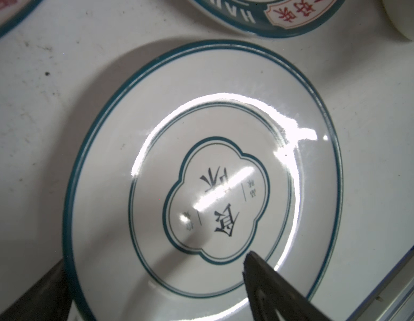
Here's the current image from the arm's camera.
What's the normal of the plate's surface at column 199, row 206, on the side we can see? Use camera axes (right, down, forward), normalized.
x=0.52, y=0.13, z=-0.85
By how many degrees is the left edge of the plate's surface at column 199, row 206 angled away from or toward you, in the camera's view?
toward by 30°
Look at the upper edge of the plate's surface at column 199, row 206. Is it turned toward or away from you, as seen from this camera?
toward
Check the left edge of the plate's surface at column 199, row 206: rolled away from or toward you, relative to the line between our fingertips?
toward
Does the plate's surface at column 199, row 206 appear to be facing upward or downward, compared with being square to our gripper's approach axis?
up
